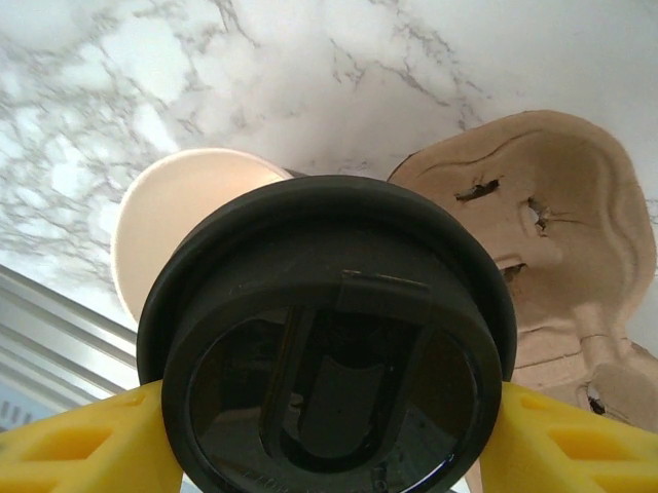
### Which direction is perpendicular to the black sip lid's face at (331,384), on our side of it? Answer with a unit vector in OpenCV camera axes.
(0.04, 0.35, -0.94)

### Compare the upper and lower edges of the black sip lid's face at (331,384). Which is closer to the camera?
The upper edge.

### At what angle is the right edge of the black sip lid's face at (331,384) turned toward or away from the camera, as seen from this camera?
Away from the camera by 4°.

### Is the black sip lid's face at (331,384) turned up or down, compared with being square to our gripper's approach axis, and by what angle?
Up by 4°.

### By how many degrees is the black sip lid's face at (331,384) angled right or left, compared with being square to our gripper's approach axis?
Right by 3°.

